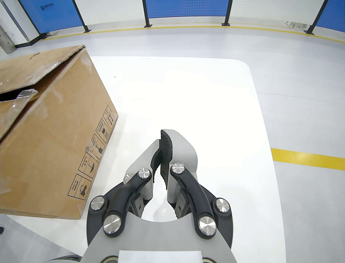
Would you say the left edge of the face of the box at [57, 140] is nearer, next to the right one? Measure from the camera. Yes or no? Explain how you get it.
Normal (right, down, forward): x=1.00, y=0.03, z=-0.06
Result: Yes.
